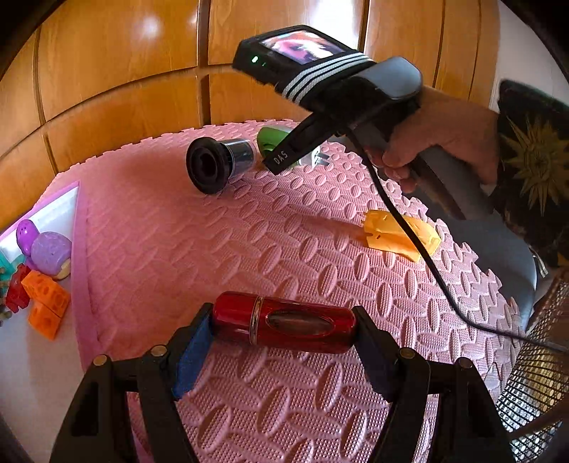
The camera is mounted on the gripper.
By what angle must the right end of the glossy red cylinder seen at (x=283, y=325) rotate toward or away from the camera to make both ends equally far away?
Turn it 2° away from the camera.

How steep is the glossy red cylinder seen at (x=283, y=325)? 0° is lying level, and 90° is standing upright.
2°.

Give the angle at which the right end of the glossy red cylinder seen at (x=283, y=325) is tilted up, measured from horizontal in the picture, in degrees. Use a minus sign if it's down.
-10

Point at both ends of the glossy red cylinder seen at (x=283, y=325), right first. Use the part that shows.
(x=355, y=334) and (x=212, y=310)

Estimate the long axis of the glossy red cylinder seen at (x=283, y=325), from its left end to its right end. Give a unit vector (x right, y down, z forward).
[0.99, 0.14, -0.10]

